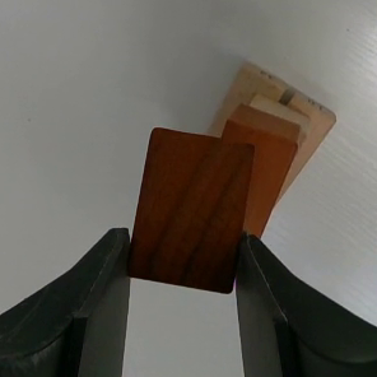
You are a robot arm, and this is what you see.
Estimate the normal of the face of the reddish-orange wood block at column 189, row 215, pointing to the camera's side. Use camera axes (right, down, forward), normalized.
(-0.01, -0.07, -1.00)
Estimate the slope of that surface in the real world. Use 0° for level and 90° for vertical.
30 degrees.
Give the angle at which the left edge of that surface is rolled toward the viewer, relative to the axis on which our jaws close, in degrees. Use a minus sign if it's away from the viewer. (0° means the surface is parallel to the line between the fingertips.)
-1
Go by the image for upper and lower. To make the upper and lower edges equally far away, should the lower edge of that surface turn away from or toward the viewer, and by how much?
Turn it away from the viewer by 1 degree.
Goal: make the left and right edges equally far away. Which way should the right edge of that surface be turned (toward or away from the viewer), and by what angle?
0 degrees.
